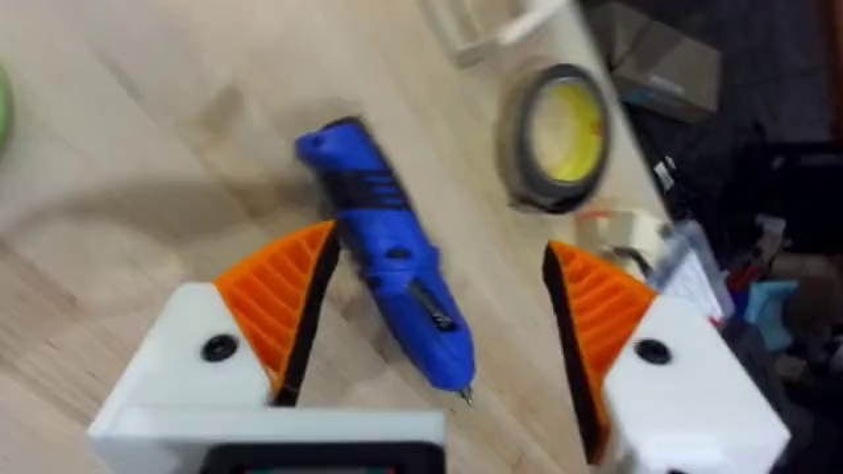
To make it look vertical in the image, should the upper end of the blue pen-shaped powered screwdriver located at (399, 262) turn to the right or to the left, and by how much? turn it to the right by 26°
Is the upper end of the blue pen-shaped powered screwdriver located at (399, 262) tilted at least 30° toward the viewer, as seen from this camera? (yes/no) no
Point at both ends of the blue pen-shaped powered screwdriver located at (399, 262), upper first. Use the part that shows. (331, 122) and (468, 405)
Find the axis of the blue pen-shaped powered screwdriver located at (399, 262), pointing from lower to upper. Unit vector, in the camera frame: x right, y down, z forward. (-0.40, -0.87, -0.27)
